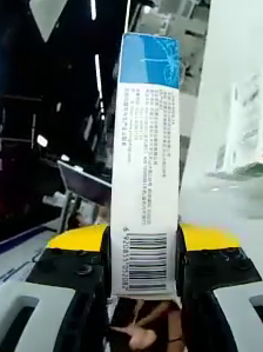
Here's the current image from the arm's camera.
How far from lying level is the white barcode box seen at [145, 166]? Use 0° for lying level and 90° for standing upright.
11 deg.
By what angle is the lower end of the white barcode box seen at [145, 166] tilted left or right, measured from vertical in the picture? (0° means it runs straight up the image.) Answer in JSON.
{"direction": "left", "degrees": 2}
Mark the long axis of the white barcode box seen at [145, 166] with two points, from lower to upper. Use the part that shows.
[140, 296] and [149, 34]
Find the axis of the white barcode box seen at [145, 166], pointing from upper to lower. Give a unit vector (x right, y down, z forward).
x=-0.05, y=1.00, z=-0.06
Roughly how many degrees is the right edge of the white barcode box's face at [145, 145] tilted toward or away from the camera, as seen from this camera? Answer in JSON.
{"direction": "away", "degrees": 6}
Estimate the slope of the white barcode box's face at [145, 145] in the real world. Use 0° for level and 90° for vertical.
89 deg.
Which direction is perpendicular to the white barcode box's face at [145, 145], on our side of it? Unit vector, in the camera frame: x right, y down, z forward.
x=0.06, y=-0.05, z=-1.00
